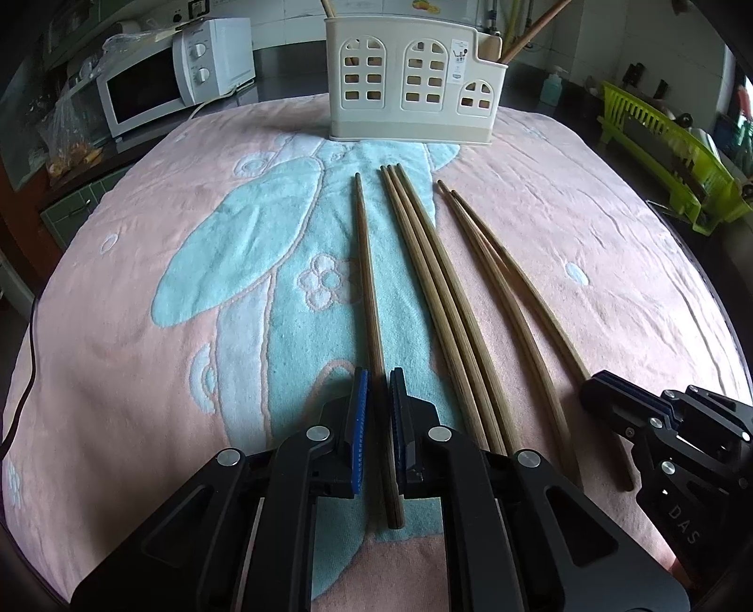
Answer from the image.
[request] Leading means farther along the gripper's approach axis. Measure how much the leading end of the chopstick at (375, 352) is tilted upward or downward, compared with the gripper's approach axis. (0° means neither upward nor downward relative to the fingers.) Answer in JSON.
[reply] {"direction": "up", "degrees": 40}
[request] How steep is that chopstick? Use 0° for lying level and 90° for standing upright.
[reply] 1 degree.
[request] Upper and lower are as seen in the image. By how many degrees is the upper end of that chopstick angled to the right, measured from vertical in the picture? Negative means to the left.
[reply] -6
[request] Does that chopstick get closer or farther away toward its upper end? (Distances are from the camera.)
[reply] Farther away.
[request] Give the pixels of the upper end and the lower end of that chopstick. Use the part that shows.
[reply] (357, 173) and (395, 529)
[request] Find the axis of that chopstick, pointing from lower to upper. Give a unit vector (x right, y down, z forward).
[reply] (-0.10, -0.82, 0.56)
